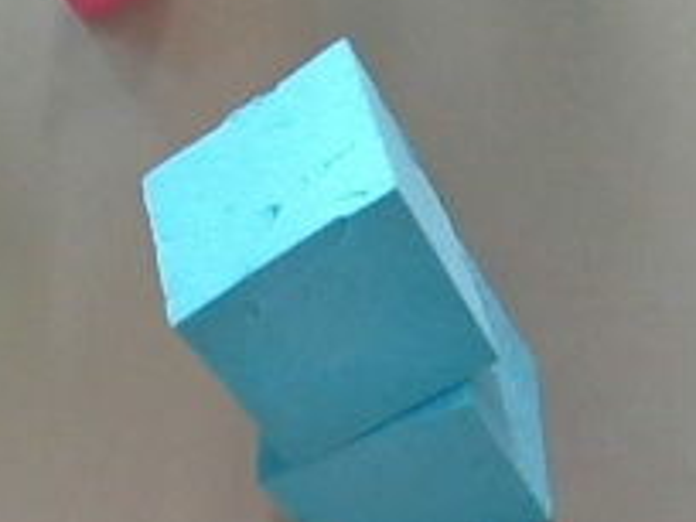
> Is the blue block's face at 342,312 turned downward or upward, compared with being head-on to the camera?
Downward.
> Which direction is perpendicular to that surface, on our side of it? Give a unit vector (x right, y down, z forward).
[0.11, 0.65, -0.75]
